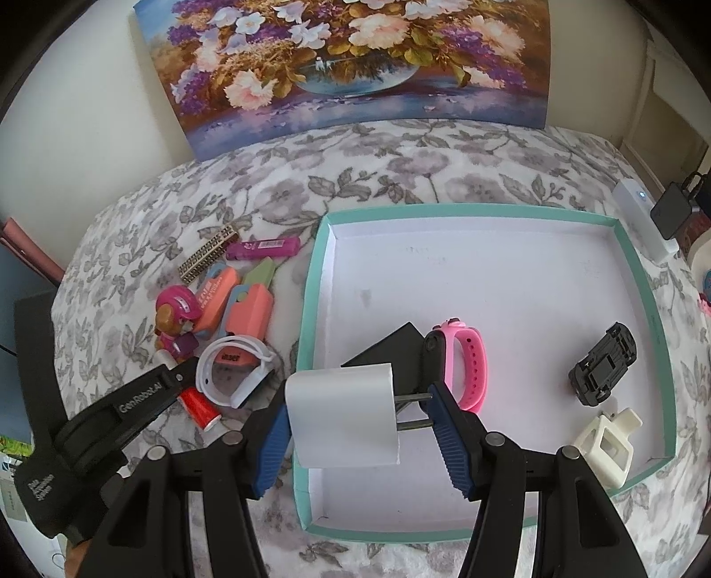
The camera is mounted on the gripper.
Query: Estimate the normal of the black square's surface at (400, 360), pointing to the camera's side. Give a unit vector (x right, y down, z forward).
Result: x=-0.09, y=-0.53, z=-0.84
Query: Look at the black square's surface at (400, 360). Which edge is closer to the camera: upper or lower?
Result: Lower
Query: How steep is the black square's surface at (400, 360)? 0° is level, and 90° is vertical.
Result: 6 degrees
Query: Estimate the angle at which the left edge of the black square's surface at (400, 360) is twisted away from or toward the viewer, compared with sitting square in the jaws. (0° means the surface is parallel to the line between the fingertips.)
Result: Away by 4 degrees
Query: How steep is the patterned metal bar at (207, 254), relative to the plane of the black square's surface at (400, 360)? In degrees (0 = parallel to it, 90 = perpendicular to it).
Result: 8 degrees
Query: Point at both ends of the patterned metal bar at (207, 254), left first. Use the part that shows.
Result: (180, 279) and (236, 230)
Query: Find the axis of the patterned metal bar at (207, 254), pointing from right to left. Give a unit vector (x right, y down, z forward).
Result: x=-0.80, y=0.59, z=-0.12
